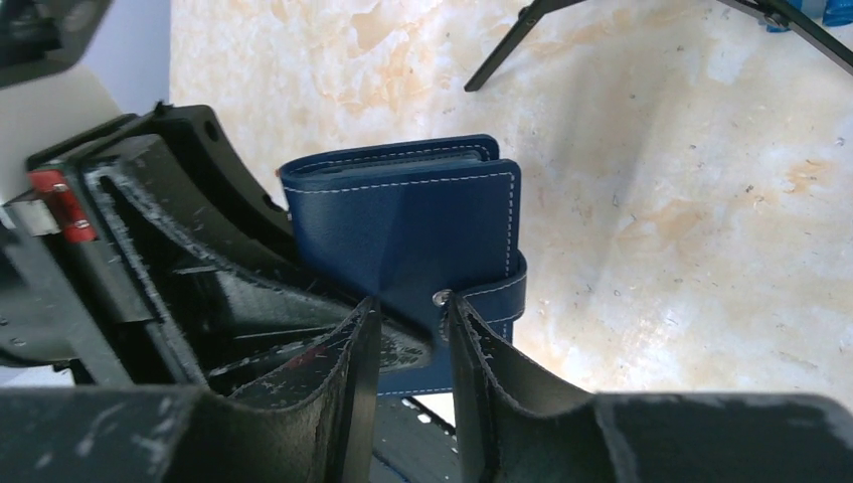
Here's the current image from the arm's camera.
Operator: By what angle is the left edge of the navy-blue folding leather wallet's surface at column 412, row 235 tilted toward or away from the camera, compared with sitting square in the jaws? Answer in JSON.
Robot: {"direction": "none", "degrees": 0}
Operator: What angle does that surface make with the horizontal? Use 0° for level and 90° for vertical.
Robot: 44 degrees
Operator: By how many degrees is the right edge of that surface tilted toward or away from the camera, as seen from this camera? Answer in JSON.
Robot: {"direction": "toward", "degrees": 1}
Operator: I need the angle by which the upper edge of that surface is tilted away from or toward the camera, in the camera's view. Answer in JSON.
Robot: {"direction": "toward", "degrees": 30}
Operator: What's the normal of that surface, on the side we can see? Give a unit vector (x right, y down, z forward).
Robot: (0.01, 0.51, -0.86)
